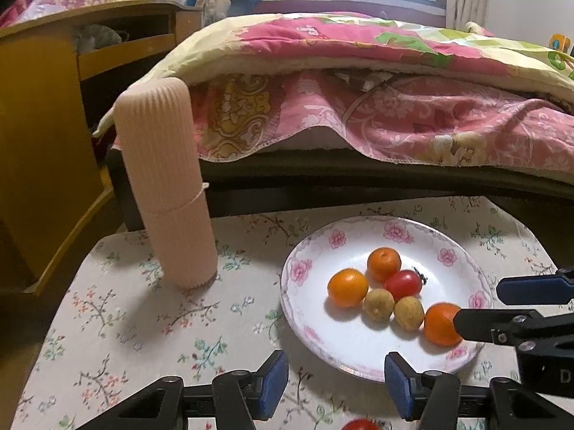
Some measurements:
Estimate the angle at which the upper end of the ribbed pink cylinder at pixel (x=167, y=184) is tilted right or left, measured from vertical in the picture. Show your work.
Ends: upper (x=147, y=81); lower (x=197, y=285)
Result: Left by 14°.
